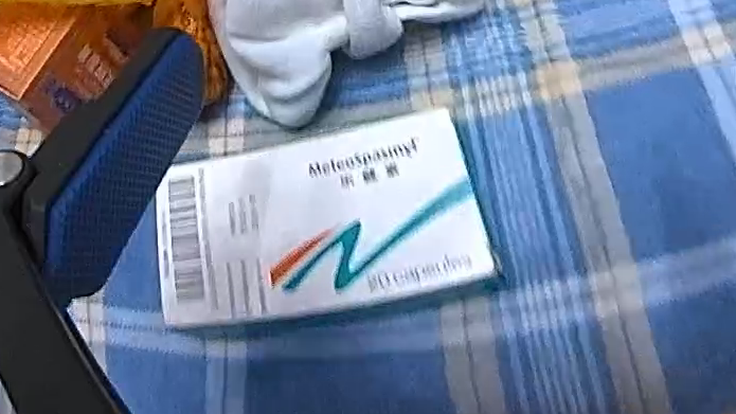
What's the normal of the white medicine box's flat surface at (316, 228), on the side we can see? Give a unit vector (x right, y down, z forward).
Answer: (-0.27, -0.27, -0.92)
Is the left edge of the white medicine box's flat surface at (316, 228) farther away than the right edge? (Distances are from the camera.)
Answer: Yes
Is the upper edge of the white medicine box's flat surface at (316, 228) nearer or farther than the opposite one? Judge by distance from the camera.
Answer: Farther
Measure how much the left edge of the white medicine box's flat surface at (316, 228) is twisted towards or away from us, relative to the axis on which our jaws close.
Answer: Away from us by 8°
